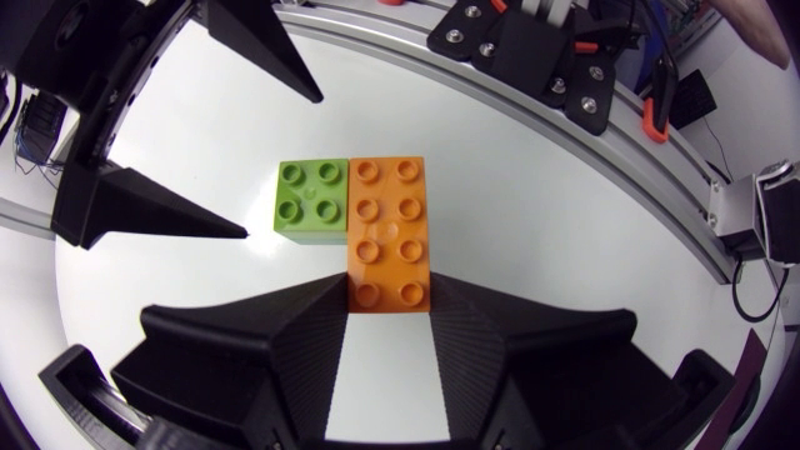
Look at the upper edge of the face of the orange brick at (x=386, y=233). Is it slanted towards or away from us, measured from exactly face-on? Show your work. Normal (right, down, forward): x=0.00, y=-0.21, z=-0.98
Result: away
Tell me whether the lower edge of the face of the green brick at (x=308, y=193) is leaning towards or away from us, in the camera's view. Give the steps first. Normal (right, down, forward): x=0.02, y=-0.22, z=-0.98
Result: towards
